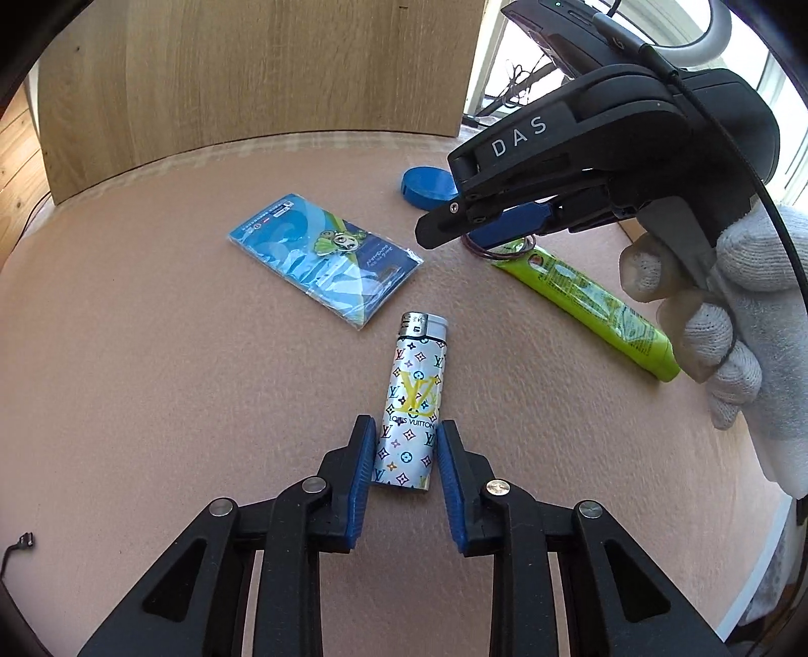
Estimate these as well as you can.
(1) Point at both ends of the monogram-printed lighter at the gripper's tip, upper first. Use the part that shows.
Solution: x=429, y=313 and x=395, y=487
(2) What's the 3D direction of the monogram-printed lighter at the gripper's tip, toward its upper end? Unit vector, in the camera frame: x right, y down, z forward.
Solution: [0.19, -0.83, 0.52]
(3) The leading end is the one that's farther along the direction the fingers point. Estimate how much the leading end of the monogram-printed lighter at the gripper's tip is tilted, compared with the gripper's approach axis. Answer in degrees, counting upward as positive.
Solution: 46
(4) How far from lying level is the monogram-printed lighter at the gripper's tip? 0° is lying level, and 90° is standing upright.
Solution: 2°
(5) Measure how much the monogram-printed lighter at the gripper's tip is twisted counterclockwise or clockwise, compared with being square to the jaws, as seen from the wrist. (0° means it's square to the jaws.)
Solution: Clockwise by 15°
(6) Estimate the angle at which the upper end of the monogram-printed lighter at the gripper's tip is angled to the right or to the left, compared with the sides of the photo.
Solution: To the right by 11°
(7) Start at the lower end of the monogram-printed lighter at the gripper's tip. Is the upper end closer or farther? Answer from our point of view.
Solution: Farther
